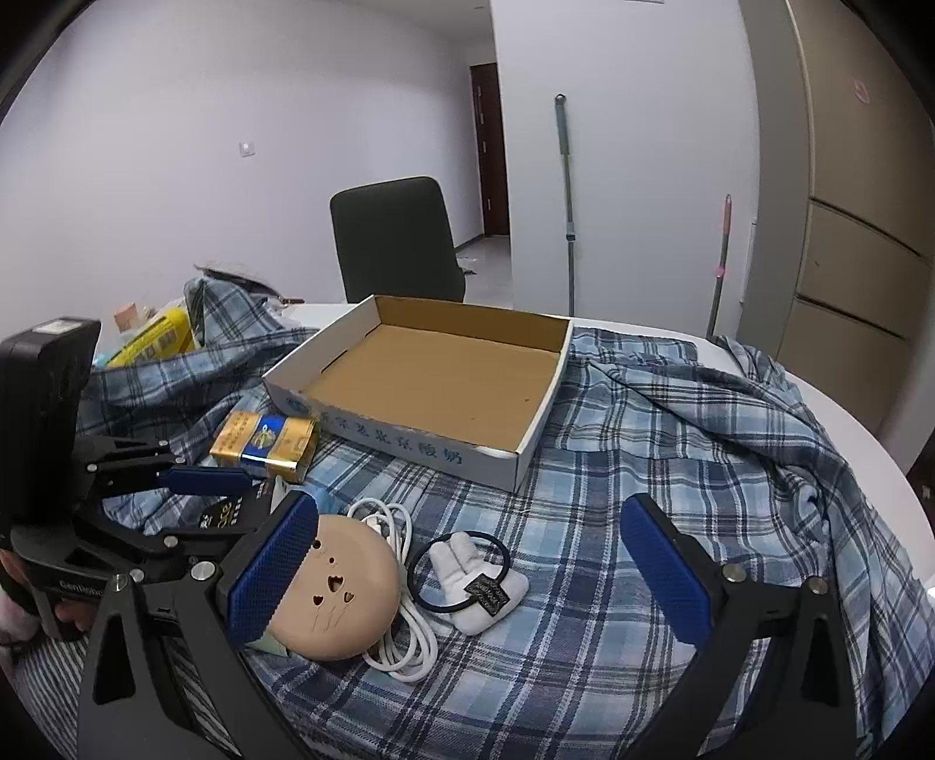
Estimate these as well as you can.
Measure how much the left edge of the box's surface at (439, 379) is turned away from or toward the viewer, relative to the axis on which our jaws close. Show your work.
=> Normal (right, down, forward): x=-0.07, y=-0.80, z=-0.59
Line between the fingertips: x=1.00, y=0.00, z=0.01
Result: 4° away
